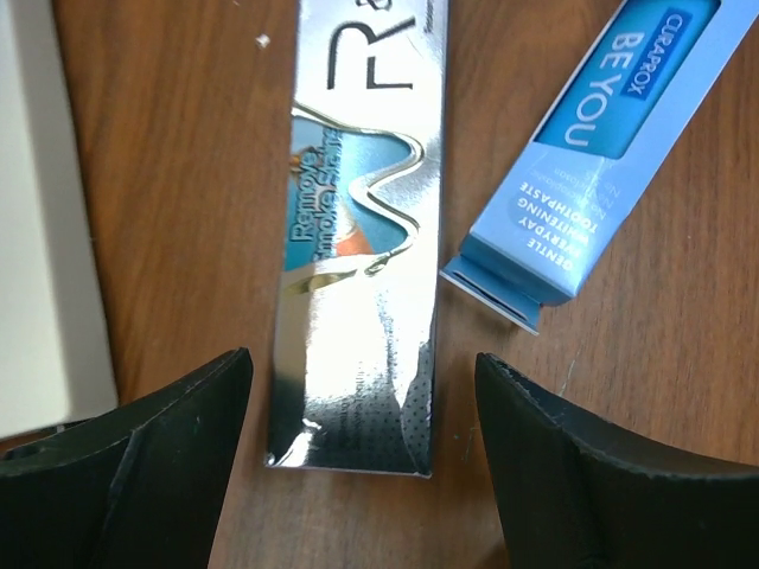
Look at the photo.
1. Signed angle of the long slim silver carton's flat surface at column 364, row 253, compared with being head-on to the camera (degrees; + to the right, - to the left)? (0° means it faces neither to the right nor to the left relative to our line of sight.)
-7
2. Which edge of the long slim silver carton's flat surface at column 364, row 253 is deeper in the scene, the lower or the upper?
The upper edge.
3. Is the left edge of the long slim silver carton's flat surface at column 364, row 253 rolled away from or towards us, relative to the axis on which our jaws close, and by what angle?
5 deg away from us.
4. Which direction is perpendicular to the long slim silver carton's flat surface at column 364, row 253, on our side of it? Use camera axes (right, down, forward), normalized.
[-0.09, -0.15, -0.99]
